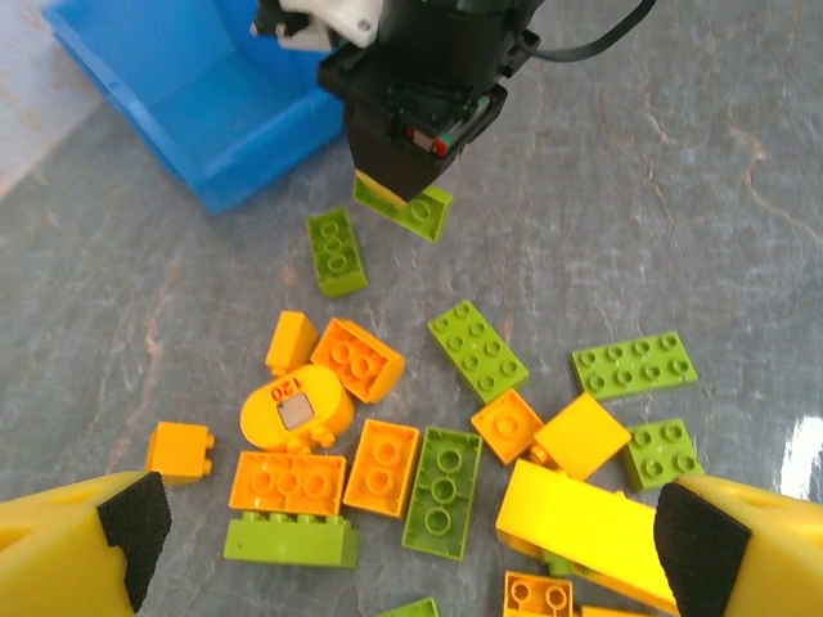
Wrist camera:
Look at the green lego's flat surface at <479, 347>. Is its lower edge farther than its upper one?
nope
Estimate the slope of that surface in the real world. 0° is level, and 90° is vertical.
4 degrees
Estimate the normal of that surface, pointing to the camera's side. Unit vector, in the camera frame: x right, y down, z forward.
[-0.22, -0.47, -0.85]
